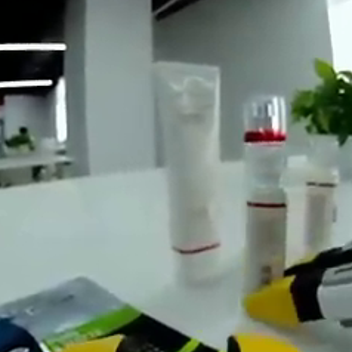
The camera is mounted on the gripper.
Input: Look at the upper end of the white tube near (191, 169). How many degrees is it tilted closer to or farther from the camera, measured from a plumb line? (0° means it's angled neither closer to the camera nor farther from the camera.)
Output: 2° farther.
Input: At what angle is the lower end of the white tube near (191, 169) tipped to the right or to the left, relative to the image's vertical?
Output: 3° right.
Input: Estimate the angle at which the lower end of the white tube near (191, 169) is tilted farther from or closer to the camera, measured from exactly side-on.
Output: 5° farther.
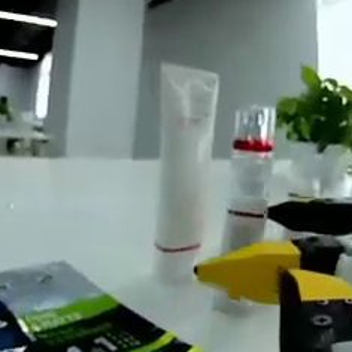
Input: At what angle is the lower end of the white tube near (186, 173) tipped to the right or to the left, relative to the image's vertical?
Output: 5° left.
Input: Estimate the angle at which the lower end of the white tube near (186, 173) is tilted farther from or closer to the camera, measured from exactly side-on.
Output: 7° farther.
